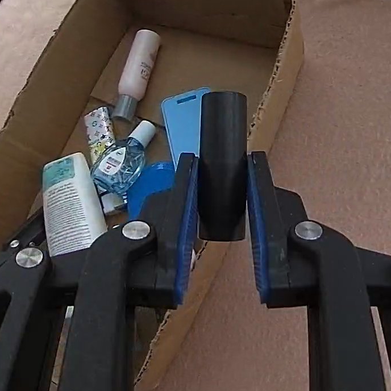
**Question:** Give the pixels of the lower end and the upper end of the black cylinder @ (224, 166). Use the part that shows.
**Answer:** (219, 241) and (229, 91)

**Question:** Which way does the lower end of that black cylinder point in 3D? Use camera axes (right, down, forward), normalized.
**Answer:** [-0.07, 0.99, 0.07]

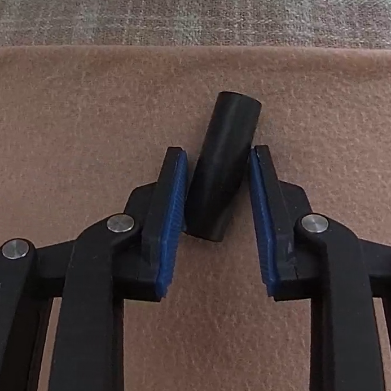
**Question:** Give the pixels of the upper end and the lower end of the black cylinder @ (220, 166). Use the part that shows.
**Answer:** (241, 94) and (199, 237)

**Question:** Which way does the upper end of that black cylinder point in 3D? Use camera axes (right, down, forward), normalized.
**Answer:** [0.28, -0.96, -0.09]

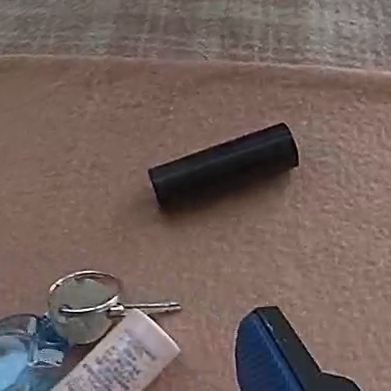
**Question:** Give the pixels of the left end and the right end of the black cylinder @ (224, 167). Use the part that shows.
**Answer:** (153, 191) and (295, 143)

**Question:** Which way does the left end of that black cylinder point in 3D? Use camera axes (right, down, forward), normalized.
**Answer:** [-0.95, 0.31, -0.09]

